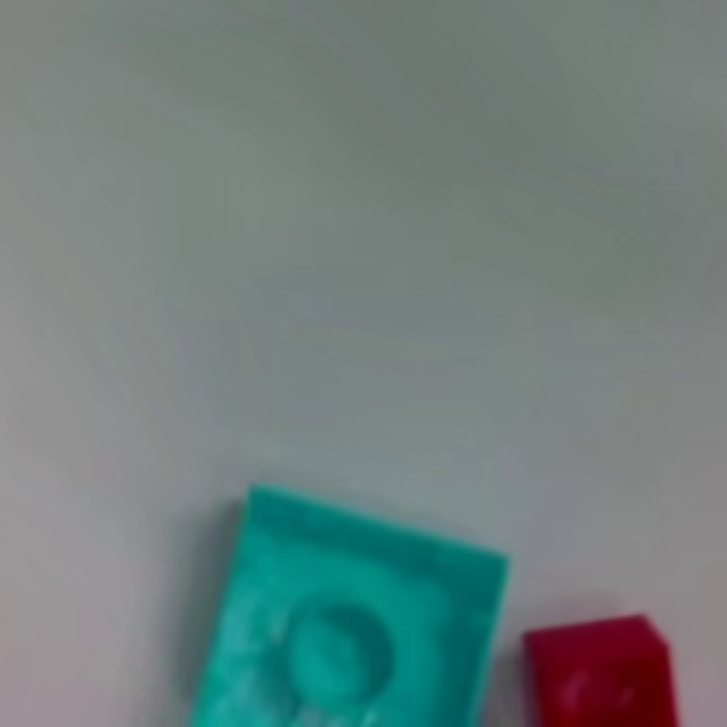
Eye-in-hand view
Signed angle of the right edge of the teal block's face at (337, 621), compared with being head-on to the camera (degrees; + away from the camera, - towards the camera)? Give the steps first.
Normal (right, down, forward): [0.00, -0.06, -1.00]
Result: -1

